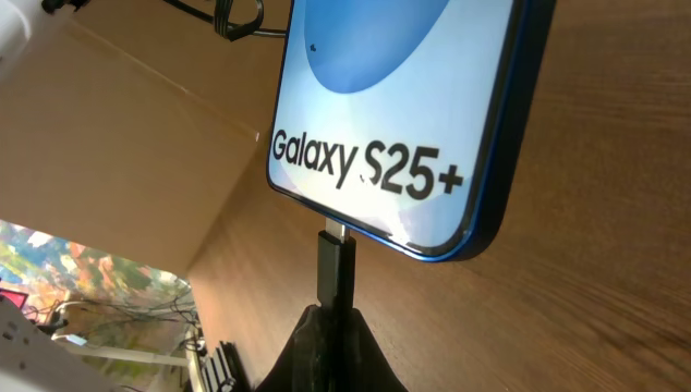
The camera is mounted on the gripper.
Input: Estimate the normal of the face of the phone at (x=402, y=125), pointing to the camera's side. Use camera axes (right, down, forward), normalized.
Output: (-0.76, -0.09, -0.64)
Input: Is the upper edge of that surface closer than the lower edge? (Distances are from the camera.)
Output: No
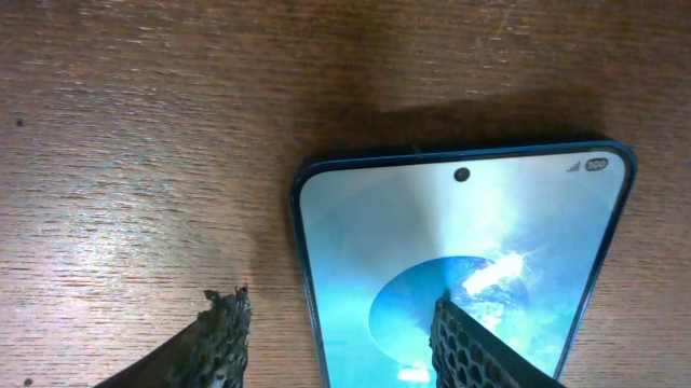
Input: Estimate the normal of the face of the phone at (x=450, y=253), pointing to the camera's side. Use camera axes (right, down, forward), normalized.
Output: (0.02, 0.50, -0.86)
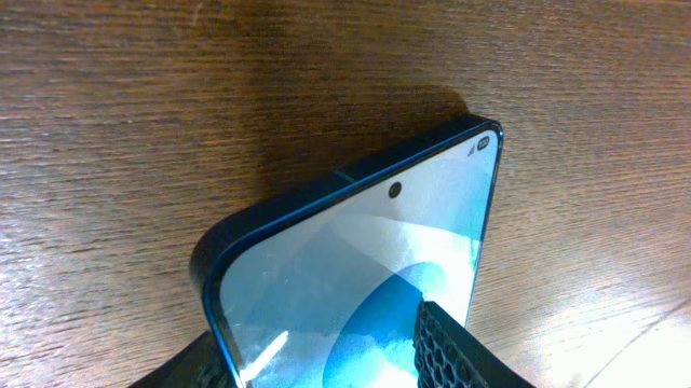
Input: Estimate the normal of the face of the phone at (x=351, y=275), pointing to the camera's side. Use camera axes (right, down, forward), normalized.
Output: (0.48, 0.38, -0.80)
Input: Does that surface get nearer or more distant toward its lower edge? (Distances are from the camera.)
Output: More distant
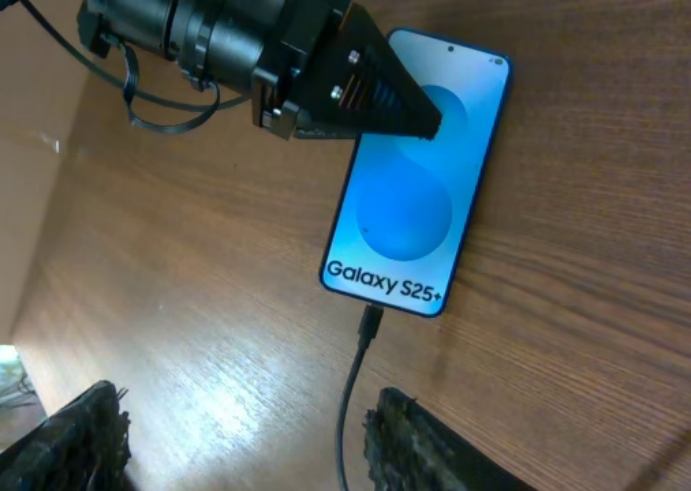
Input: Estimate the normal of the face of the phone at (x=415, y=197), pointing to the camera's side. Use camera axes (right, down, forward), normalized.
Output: (0.13, 0.01, -0.99)
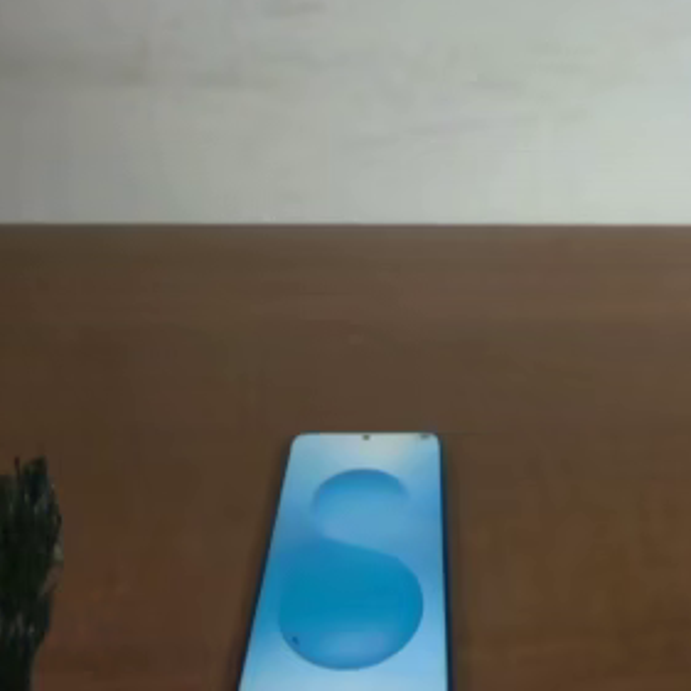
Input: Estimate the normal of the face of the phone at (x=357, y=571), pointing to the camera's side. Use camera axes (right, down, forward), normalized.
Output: (-0.04, -0.84, -0.54)
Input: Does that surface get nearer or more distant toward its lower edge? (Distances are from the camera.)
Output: Nearer
